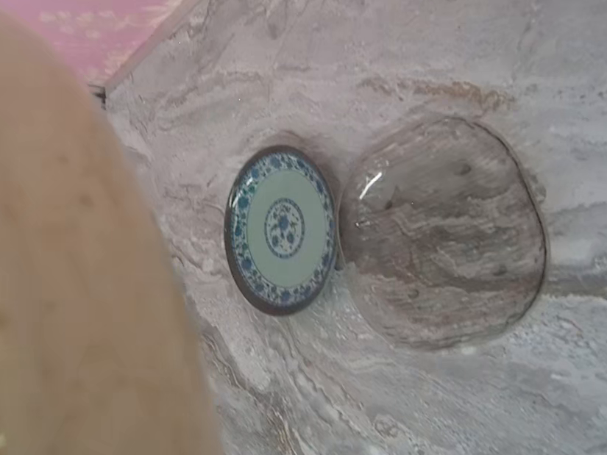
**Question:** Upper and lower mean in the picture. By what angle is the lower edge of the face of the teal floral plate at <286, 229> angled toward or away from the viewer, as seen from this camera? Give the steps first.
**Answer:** Normal (right, down, forward): (-0.69, 0.01, -0.73)
Result: away by 1°

